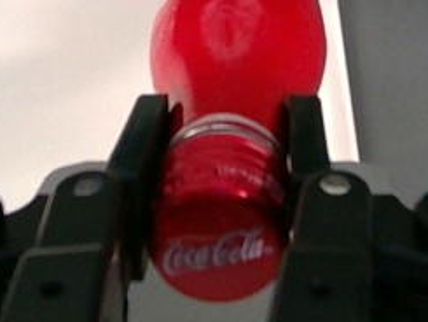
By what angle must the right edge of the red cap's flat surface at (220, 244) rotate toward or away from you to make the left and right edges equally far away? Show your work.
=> Normal (right, down, forward): x=-0.04, y=0.56, z=-0.83
Result: turn it 2 deg away from me
